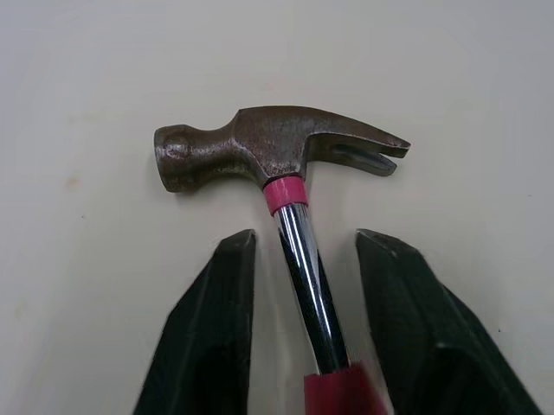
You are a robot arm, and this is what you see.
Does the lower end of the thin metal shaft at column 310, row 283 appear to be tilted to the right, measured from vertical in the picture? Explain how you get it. Ends: lower column 335, row 371; upper column 288, row 205
Result: Yes.
